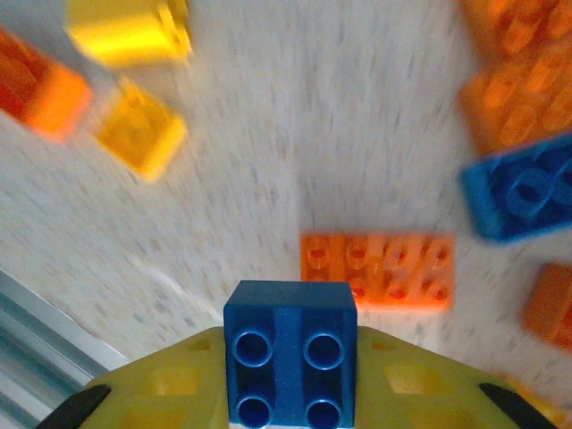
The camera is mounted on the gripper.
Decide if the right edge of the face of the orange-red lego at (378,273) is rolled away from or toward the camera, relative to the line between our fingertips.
toward
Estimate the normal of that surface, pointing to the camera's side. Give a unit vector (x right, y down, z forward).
x=-0.16, y=-0.10, z=-0.98
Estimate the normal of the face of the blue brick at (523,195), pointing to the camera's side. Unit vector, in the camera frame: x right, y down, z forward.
x=-0.15, y=-0.07, z=-0.99
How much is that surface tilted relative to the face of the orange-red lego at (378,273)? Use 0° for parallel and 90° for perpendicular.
2°
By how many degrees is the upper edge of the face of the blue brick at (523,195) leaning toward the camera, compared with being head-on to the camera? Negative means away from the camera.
-7
